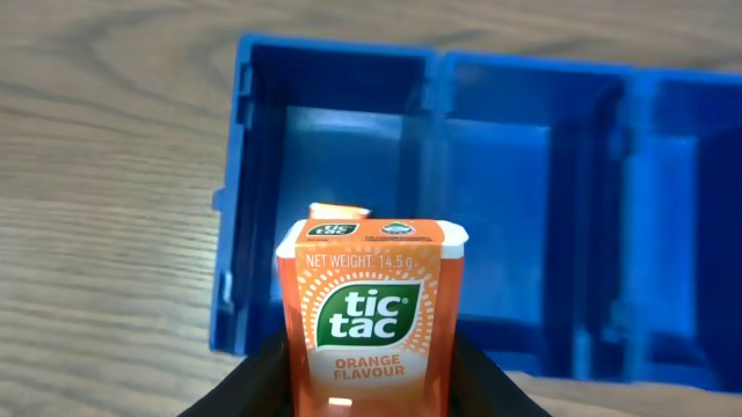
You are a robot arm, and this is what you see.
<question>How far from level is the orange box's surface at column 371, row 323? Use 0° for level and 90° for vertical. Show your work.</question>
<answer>Normal (right, down, forward): (0.01, 0.14, -0.99)
Up: (0.05, -0.10, -0.99)
Result: 14°</answer>
